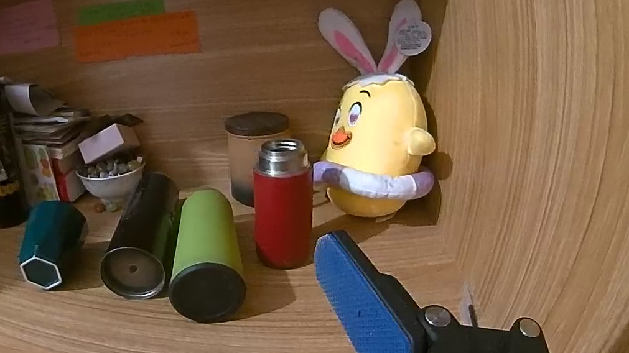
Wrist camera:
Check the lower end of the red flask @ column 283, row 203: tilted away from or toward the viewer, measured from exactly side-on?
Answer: away
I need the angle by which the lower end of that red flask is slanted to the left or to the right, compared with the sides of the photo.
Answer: 0°
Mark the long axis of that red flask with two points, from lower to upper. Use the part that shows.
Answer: column 281, row 269 and column 282, row 137
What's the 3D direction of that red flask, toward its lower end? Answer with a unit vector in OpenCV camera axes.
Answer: (0.00, 0.95, 0.32)
